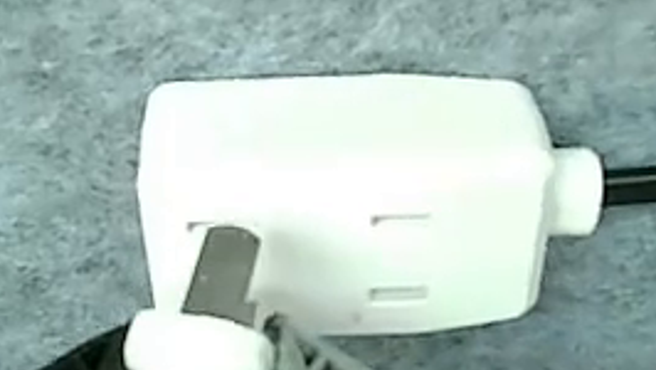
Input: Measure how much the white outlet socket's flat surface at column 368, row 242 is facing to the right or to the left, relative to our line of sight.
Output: to the right by 5°
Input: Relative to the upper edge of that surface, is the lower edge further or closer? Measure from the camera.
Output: further
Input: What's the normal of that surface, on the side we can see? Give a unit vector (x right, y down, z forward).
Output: [0.03, 0.60, -0.80]
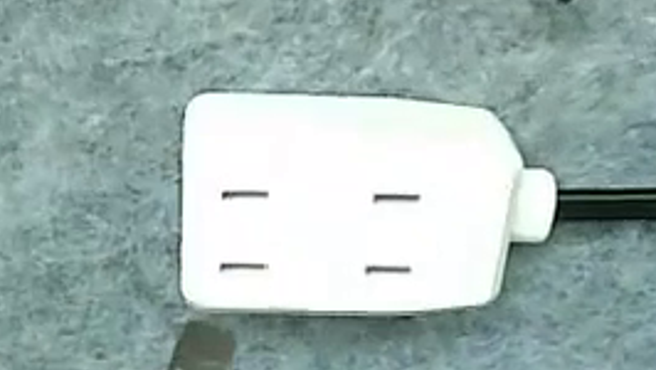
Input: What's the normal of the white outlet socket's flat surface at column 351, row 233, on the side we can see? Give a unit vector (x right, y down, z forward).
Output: [0.10, 0.34, -0.94]
